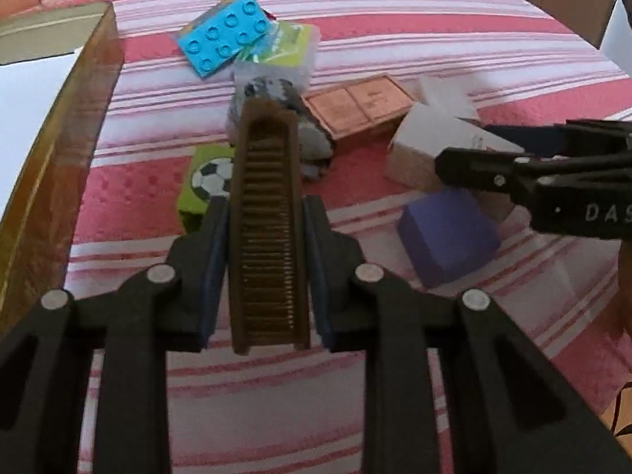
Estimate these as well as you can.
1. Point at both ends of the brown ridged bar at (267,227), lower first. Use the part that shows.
(271,353) and (263,98)
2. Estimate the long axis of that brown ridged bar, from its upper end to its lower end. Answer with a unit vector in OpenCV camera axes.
(0.10, 0.92, -0.37)
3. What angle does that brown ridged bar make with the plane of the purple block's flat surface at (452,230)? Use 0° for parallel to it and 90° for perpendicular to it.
8 degrees
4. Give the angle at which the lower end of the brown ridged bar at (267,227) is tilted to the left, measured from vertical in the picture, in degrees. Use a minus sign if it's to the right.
-2
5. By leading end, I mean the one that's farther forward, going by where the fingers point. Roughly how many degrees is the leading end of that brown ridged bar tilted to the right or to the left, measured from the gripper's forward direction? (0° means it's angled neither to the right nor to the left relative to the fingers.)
left by 2 degrees
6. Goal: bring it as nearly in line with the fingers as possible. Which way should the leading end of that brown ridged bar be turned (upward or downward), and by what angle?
turn it down by 33 degrees
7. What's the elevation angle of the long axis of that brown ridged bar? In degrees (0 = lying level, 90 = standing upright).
8 degrees
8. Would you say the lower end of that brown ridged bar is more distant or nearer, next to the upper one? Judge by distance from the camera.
nearer
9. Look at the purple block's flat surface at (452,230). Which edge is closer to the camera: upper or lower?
lower
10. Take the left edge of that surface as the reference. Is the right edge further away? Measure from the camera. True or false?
true
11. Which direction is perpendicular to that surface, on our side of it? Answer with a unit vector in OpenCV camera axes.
(0.11, -0.51, -0.85)
